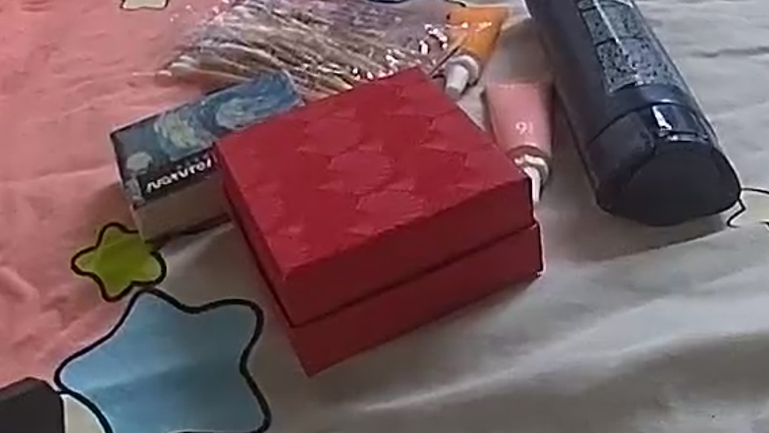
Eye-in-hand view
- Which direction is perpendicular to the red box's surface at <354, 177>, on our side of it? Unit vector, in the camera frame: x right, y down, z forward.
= (-0.14, -0.74, -0.65)
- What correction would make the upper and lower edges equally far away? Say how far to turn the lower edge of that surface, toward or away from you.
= Turn it 52° away from me.
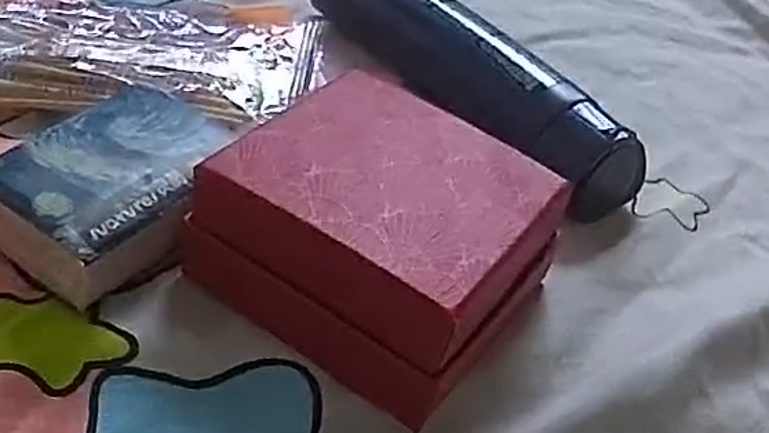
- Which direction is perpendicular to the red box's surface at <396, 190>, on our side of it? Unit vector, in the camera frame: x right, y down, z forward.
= (0.19, -0.77, -0.61)
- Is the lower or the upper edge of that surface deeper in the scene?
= Upper.
